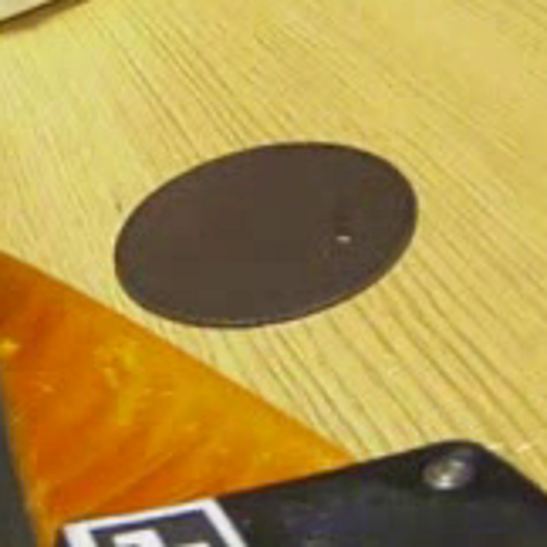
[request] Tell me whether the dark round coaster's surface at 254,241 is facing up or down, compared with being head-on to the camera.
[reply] Up.
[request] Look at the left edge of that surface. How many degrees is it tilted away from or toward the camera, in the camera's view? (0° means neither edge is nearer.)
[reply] Away by 10 degrees.
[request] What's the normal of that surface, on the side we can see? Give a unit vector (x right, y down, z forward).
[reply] [-0.10, -0.69, -0.72]
